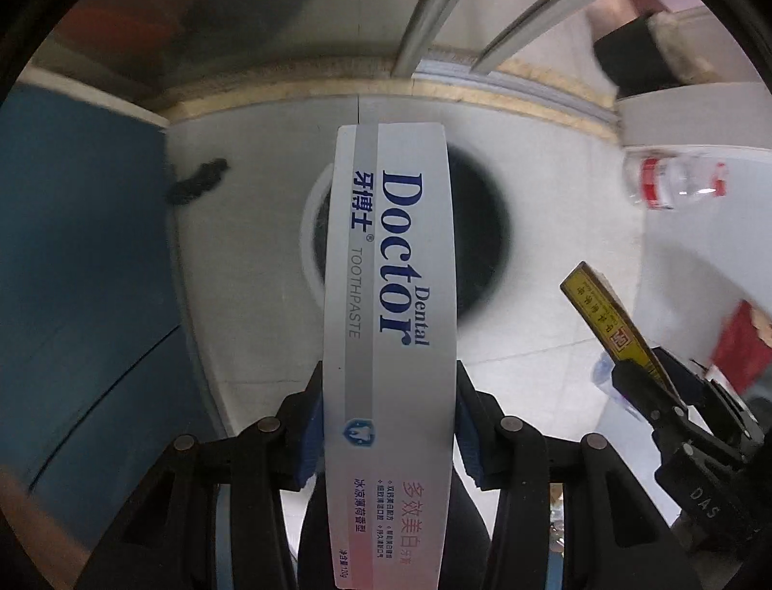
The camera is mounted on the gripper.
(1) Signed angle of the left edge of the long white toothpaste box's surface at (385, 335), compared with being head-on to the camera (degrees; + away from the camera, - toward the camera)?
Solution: -1
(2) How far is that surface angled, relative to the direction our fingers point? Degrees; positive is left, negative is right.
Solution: -1
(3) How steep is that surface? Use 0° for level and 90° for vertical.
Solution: 28 deg
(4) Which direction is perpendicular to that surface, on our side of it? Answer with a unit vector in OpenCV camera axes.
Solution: [0.01, -0.18, -0.98]
